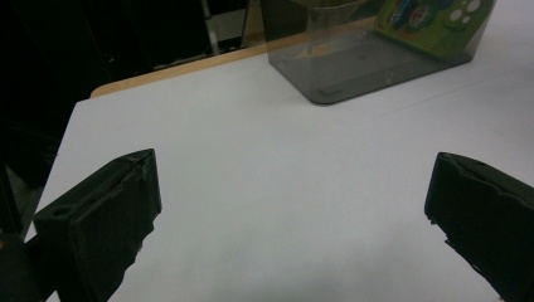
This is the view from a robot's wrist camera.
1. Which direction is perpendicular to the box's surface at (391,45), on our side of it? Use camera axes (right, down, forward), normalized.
(0.34, 0.57, -0.75)
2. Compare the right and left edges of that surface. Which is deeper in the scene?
the right edge
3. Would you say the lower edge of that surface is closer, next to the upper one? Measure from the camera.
no
